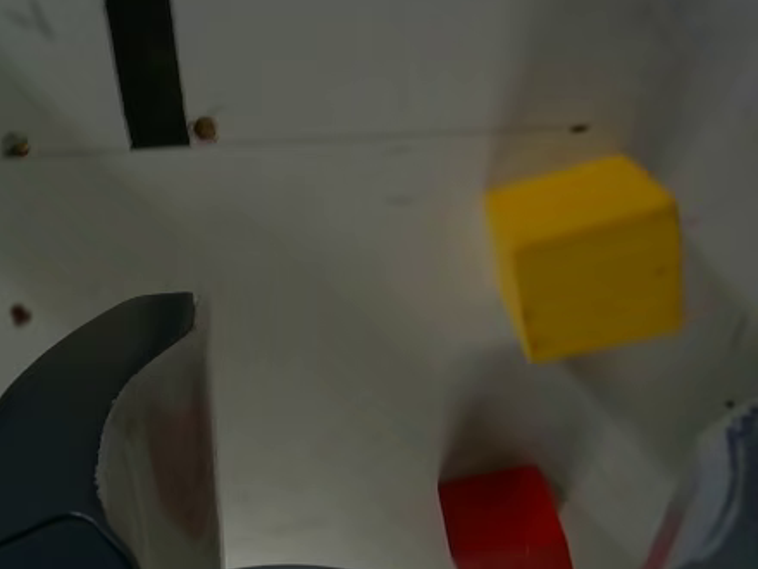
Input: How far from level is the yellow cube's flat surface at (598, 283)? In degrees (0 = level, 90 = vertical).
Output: 3°.
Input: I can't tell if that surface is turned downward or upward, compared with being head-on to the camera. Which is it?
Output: Down.
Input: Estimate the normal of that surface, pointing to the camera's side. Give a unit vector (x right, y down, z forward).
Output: [0.04, 0.42, -0.91]
